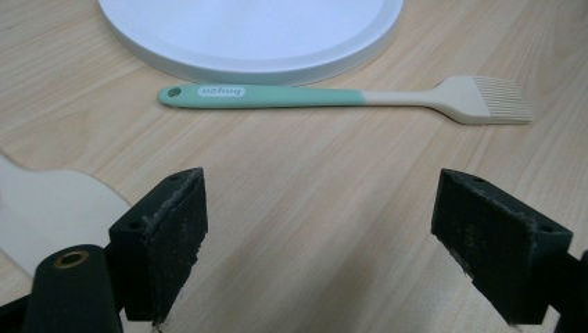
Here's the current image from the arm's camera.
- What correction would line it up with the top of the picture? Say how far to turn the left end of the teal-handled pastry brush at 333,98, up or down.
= 0°
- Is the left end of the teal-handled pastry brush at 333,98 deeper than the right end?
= no
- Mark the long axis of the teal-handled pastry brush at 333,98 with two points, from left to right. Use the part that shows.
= 157,97 and 535,100
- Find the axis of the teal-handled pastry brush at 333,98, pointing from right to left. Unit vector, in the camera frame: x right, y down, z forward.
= [-1.00, 0.01, -0.08]
